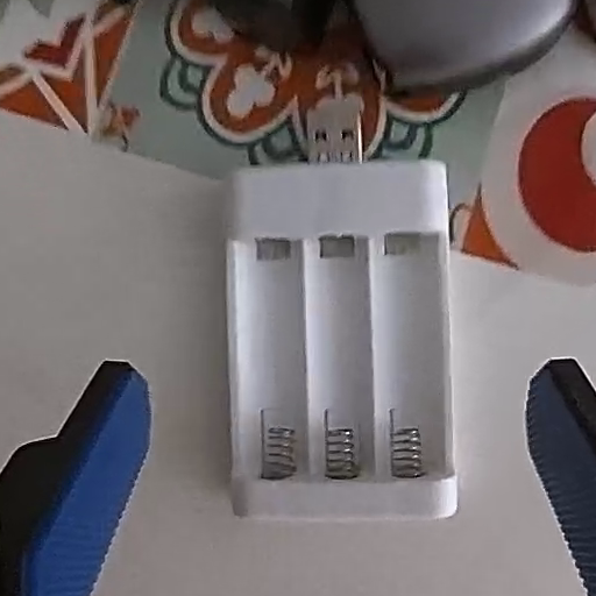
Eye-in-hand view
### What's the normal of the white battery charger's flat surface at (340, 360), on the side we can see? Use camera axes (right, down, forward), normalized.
[-0.17, -0.05, -0.98]

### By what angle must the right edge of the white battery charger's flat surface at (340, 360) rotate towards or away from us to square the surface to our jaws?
Turn it away from us by 7°.

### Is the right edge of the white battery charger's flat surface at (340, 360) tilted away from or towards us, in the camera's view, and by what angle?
Towards us by 6°.

